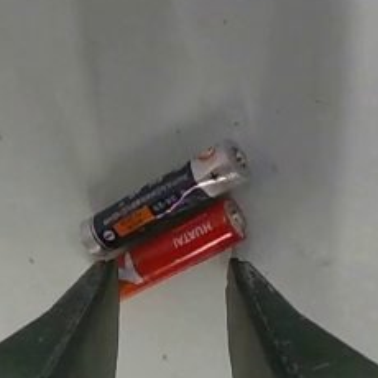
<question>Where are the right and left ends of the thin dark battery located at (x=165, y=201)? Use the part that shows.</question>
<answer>(x=245, y=156) and (x=85, y=246)</answer>
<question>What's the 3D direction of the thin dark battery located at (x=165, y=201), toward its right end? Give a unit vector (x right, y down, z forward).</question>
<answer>x=0.81, y=-0.46, z=-0.36</answer>
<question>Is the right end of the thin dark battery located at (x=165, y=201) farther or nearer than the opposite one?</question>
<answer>Nearer.</answer>
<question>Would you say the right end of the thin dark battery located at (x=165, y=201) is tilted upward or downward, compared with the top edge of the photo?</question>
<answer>Up.</answer>
